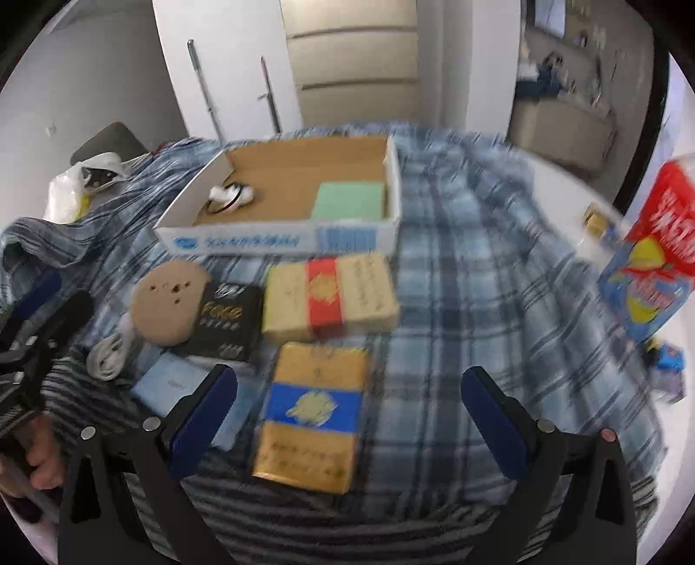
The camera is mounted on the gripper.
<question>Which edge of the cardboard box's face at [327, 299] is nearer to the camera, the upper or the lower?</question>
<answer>Lower</answer>
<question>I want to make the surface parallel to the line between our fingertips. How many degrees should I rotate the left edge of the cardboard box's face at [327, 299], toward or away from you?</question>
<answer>Turn it 4° toward me</answer>
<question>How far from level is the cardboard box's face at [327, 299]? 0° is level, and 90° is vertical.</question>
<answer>1°</answer>
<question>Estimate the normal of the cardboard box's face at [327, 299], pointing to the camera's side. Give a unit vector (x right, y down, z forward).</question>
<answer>x=-0.07, y=-0.61, z=-0.79</answer>
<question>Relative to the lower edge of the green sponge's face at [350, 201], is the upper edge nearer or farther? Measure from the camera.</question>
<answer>Farther</answer>
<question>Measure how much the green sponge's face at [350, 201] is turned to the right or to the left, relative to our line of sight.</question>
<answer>3° left</answer>
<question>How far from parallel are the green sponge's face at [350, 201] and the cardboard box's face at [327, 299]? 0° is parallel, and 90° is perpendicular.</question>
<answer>4°</answer>
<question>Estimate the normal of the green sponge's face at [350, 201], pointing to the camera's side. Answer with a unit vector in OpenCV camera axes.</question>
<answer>x=-0.05, y=-0.57, z=-0.82</answer>
